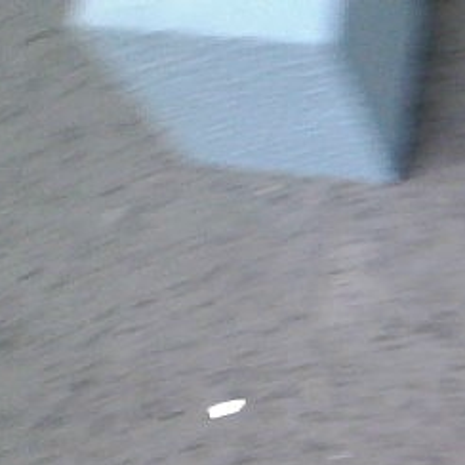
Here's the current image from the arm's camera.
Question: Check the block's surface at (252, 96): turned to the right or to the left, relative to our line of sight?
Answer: To the left

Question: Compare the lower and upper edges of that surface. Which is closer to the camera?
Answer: The upper edge

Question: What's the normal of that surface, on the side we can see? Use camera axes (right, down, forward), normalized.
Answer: (-0.24, 0.88, -0.41)

